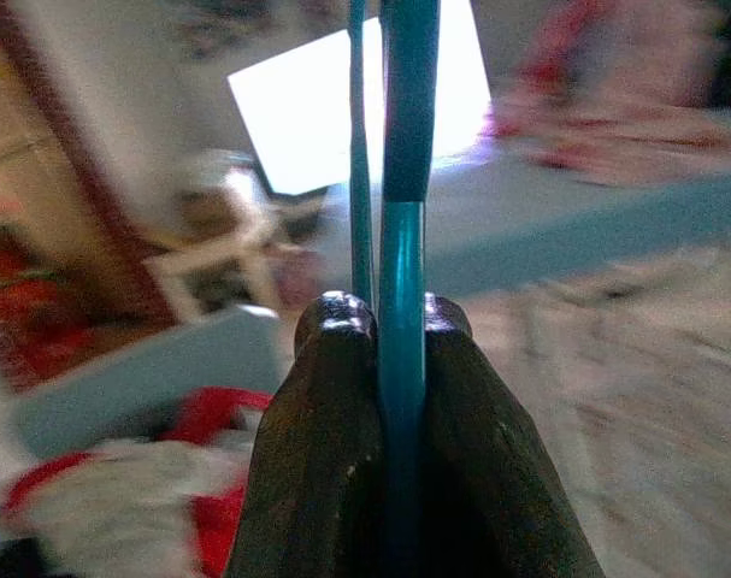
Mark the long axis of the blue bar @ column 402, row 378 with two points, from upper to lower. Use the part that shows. column 402, row 202 and column 401, row 577
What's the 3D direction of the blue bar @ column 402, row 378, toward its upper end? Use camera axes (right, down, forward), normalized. (0.01, -0.99, 0.15)
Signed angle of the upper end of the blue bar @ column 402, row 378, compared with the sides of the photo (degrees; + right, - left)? 0
